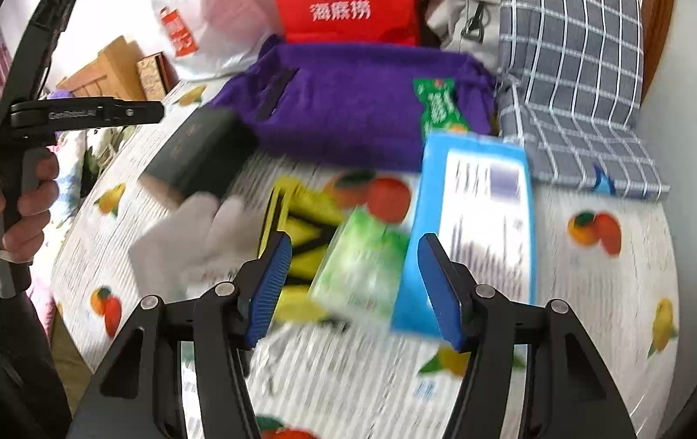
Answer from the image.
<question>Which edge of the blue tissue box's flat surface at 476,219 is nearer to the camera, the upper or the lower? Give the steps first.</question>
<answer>Normal (right, down, forward): (-0.14, -0.46, -0.88)
Result: lower</answer>
